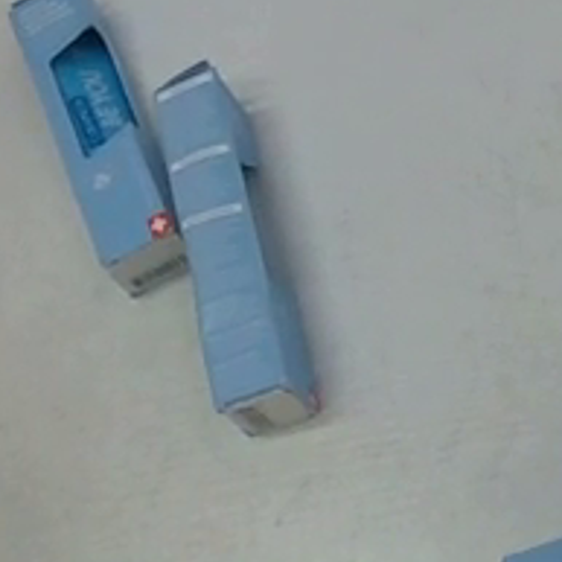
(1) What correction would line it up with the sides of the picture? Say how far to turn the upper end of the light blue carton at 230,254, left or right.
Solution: turn it right by 14 degrees
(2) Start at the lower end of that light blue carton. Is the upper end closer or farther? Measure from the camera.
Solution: farther
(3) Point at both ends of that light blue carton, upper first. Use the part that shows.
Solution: 183,67 and 275,429
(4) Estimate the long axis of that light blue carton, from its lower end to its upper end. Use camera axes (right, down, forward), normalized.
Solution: (-0.23, -0.85, 0.48)
